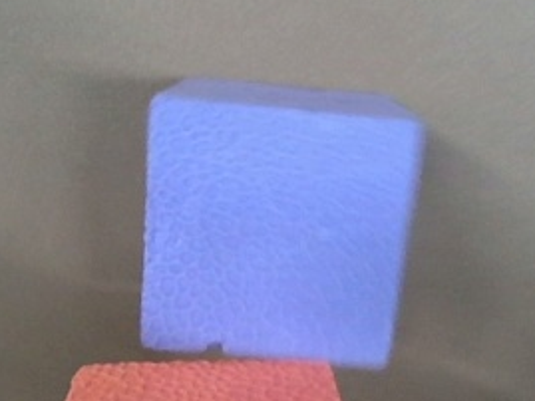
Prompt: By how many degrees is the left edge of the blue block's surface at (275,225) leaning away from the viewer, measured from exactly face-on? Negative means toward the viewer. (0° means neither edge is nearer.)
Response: 0

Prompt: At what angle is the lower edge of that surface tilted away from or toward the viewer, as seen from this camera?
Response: 14° away from the viewer

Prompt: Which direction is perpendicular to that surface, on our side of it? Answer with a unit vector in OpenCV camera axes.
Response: x=0.00, y=0.21, z=-0.98

